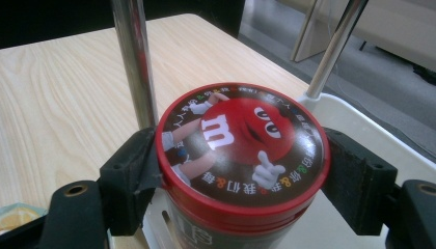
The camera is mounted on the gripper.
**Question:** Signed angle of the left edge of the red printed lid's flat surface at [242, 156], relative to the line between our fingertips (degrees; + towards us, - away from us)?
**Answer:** 3

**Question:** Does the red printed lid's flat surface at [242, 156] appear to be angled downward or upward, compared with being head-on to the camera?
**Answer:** Upward

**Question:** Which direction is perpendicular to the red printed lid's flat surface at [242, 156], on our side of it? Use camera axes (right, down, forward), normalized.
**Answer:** x=0.07, y=-0.67, z=-0.74

